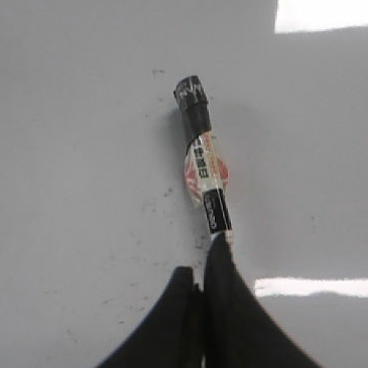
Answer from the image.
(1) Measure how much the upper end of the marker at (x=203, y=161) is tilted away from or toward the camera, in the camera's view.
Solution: 16° away from the camera.
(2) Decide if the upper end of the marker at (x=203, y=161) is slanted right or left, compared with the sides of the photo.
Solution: Left.
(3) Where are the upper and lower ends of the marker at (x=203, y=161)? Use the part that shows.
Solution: (x=186, y=77) and (x=220, y=243)
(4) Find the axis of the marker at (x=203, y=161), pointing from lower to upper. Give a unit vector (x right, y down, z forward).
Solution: [-0.18, -0.96, 0.22]
